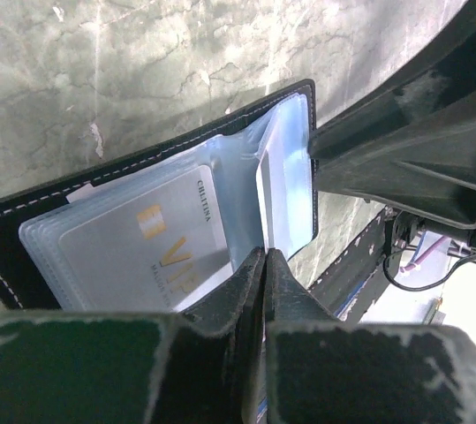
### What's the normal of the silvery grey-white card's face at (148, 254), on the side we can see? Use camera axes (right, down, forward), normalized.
[0.67, 0.27, -0.69]

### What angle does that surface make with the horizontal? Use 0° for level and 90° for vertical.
3°

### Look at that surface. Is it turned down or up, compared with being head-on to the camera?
down

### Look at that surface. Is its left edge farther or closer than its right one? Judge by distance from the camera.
closer

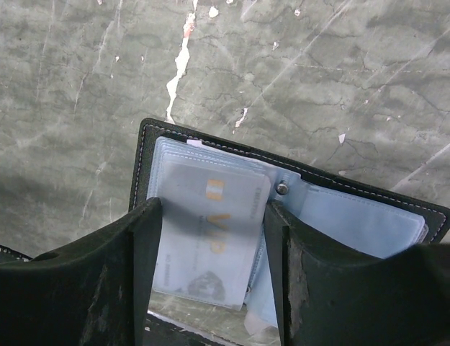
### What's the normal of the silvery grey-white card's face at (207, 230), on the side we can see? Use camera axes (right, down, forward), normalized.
[-0.16, 0.39, -0.91]

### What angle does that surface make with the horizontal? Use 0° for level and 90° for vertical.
2°

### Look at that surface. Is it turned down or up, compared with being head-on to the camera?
down

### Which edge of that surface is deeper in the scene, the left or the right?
left

